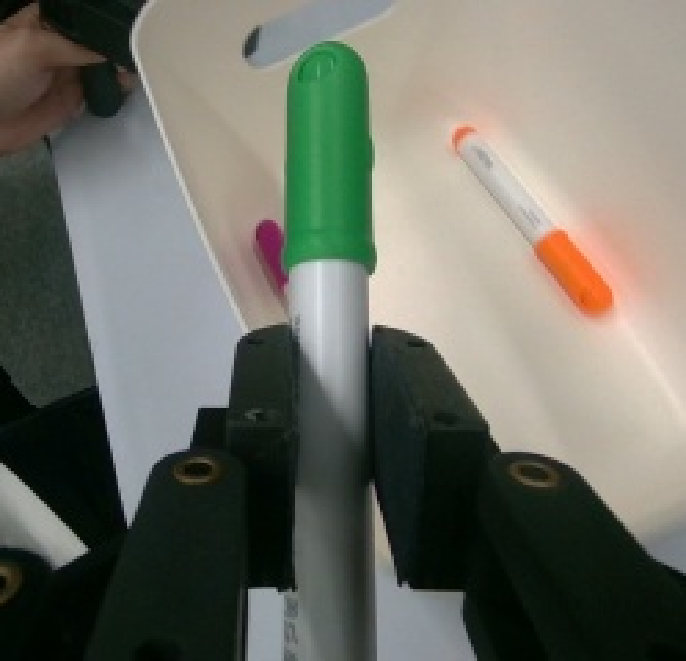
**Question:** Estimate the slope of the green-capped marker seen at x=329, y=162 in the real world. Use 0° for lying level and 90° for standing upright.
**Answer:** 8 deg

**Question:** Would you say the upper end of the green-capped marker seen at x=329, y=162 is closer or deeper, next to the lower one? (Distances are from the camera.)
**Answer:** deeper

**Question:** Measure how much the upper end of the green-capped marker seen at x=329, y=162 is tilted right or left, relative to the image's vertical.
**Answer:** left by 1 deg

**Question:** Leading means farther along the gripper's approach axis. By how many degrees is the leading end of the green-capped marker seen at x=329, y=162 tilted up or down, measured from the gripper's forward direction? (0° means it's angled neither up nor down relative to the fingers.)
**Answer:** up by 59 deg

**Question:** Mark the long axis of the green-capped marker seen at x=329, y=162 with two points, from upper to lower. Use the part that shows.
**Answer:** x=328, y=42 and x=330, y=272

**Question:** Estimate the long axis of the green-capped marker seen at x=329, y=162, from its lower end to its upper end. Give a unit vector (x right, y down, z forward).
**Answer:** (-0.01, -0.97, 0.24)

